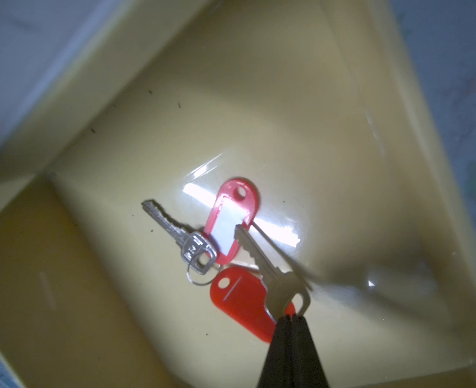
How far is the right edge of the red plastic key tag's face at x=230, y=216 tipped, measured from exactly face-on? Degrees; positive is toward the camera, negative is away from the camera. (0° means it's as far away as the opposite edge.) 28
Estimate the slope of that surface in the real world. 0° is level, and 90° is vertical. 0 degrees
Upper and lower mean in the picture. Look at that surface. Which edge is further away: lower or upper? The lower edge
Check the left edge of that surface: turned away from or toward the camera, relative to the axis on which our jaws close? Away from the camera
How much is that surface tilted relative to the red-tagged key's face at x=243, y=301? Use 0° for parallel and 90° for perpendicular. 17 degrees
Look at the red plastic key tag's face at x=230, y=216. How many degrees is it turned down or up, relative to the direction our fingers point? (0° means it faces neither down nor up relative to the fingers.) 13 degrees up
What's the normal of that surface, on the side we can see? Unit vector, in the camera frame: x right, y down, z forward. x=-0.42, y=0.21, z=-0.88
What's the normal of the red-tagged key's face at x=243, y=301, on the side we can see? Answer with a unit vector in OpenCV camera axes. x=-0.41, y=-0.09, z=-0.91
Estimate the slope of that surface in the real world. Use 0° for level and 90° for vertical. 17 degrees
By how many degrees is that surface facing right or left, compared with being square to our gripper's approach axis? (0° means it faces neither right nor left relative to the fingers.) 14 degrees left
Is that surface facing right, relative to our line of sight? No
